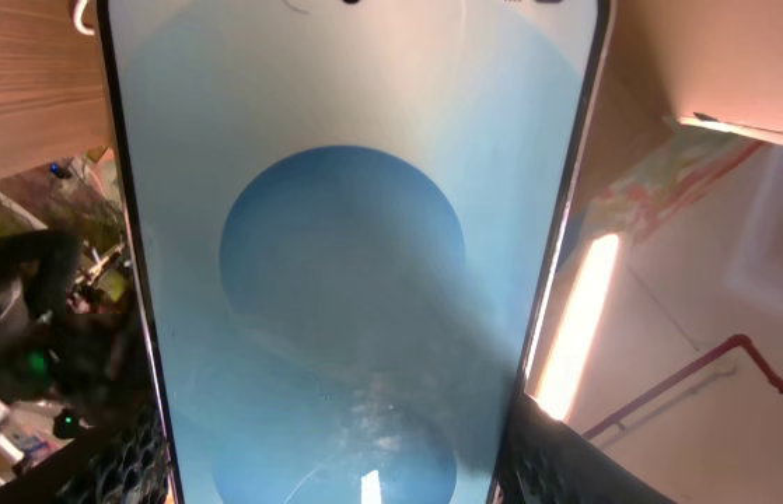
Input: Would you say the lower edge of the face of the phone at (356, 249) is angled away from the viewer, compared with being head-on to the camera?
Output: Yep
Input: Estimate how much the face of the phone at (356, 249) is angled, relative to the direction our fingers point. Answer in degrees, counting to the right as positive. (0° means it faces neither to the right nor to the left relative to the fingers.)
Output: 0
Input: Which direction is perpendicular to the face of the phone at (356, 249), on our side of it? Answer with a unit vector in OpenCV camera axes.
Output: [0.10, 0.36, -0.93]
